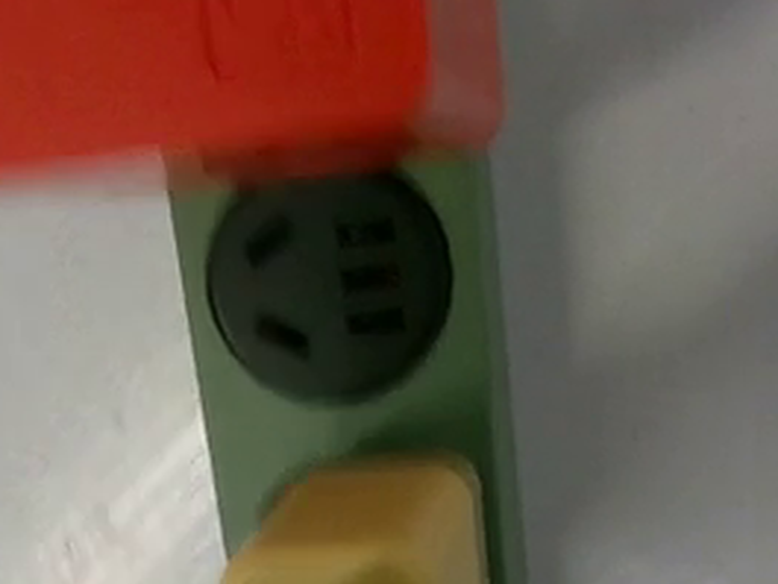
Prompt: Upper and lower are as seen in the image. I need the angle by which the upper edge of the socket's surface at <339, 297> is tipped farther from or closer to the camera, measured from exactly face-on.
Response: Closer by 6 degrees

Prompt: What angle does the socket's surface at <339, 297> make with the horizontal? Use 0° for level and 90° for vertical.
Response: 8 degrees

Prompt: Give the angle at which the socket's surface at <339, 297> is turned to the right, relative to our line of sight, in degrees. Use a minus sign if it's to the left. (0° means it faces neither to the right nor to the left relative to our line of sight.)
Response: -8

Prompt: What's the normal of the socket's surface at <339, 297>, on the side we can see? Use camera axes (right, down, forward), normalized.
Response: [-0.10, 0.10, -0.99]

